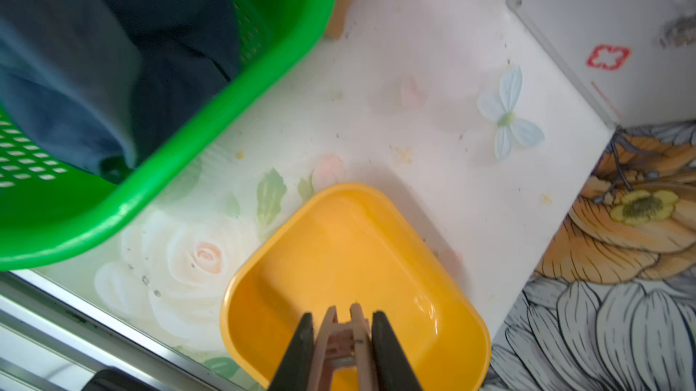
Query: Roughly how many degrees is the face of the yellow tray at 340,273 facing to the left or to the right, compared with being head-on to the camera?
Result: 14 degrees to the right
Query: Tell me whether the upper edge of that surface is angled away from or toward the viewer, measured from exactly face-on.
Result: toward the viewer
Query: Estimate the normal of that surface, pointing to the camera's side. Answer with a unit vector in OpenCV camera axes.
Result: (0.26, 0.08, -0.96)
